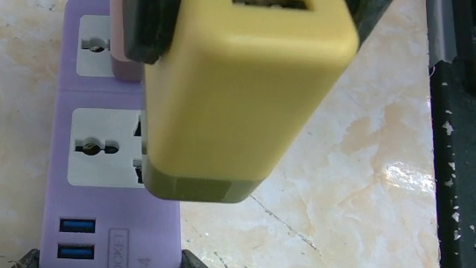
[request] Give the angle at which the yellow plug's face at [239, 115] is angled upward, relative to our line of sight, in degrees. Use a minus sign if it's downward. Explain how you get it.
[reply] Normal (right, down, forward): [0.18, 0.72, -0.67]
Result: -45
